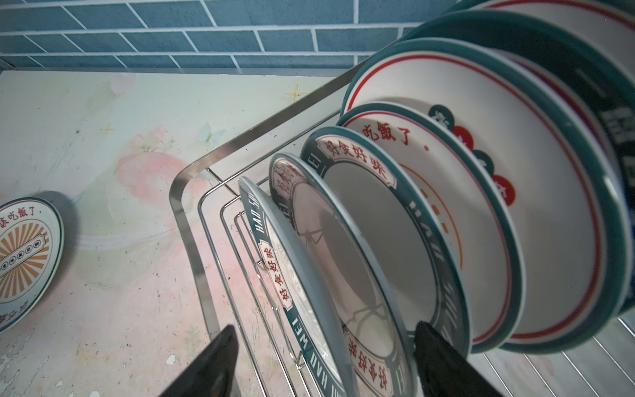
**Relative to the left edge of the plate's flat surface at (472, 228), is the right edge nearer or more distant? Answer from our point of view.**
Nearer.

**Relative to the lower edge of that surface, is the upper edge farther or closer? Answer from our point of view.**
Closer.

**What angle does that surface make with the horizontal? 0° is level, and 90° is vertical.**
66°.

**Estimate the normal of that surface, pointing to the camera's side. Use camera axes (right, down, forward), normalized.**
(-0.85, 0.32, -0.42)

